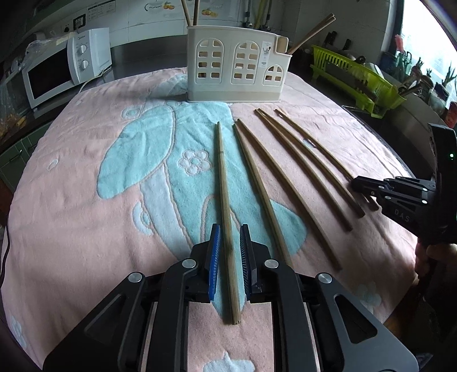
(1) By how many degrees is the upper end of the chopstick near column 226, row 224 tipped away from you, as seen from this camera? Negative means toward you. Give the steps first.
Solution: Ends: upper column 218, row 122; lower column 236, row 324
Axis, lower to upper (right, down, forward): x=-0.08, y=-0.80, z=0.60
Result: 36
